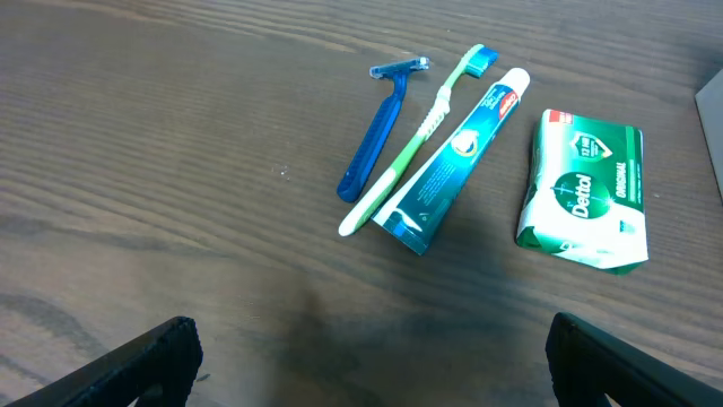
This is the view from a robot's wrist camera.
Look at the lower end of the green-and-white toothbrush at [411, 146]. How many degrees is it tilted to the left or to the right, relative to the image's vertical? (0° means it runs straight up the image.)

to the left by 34 deg

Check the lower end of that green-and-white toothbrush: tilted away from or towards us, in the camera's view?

towards us

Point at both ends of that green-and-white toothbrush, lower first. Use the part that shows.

[347, 239] and [482, 42]

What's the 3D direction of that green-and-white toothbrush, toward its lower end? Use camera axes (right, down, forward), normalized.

x=-0.52, y=0.73, z=-0.45

